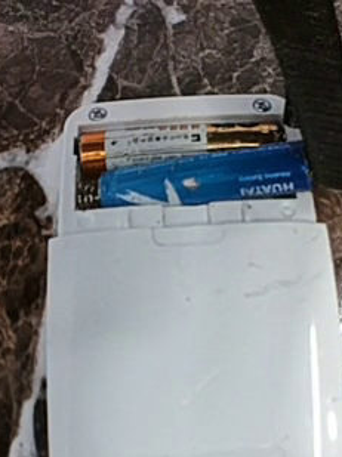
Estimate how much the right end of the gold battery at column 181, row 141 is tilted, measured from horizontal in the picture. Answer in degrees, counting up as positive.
5
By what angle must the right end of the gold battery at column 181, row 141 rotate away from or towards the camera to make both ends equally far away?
Turn it 4° towards the camera
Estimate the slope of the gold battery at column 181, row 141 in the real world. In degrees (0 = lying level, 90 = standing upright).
1°
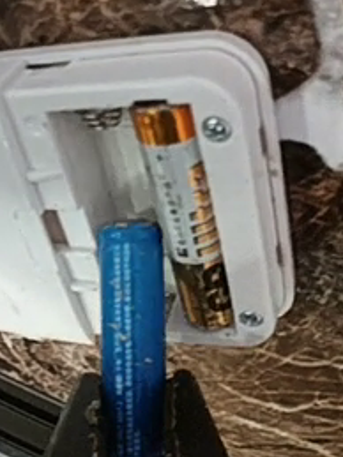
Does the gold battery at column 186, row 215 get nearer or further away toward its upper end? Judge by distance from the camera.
Nearer
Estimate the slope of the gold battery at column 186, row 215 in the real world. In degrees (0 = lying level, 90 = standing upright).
1°
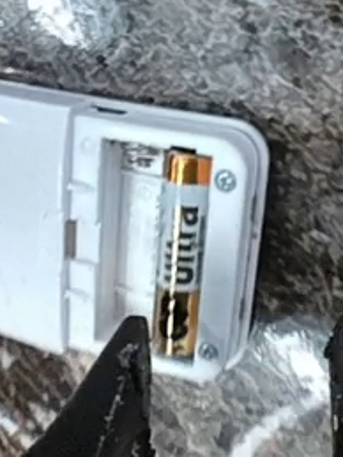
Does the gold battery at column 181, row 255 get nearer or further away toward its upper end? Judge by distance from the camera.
Nearer
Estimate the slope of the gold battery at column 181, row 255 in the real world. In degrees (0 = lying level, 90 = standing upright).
1°
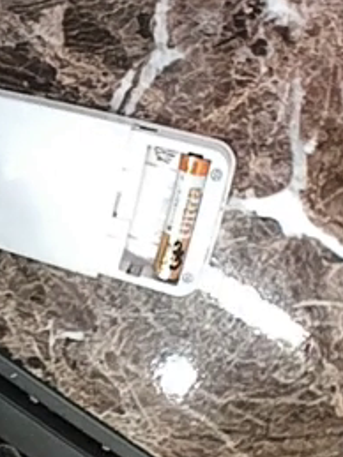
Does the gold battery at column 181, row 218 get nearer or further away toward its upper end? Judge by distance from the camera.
Nearer
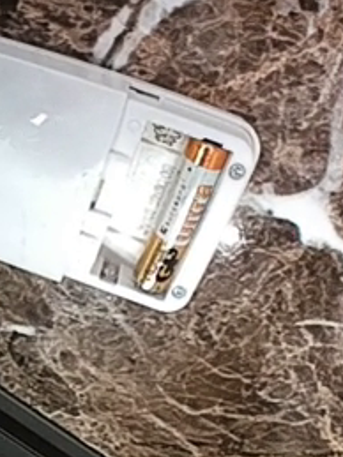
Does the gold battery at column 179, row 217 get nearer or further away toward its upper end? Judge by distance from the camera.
Nearer
